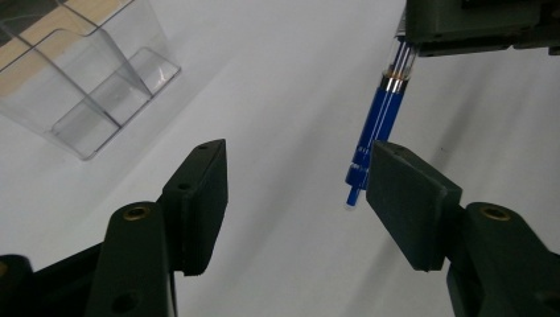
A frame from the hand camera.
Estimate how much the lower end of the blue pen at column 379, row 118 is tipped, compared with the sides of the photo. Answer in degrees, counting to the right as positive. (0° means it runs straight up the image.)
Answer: -21
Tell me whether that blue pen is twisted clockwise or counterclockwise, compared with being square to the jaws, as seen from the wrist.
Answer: CW.
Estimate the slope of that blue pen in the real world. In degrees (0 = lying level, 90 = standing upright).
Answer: 36 degrees.
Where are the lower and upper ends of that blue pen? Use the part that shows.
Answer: column 345, row 206 and column 417, row 18
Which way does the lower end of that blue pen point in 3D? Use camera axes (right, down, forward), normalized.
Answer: (-0.29, 0.93, 0.25)
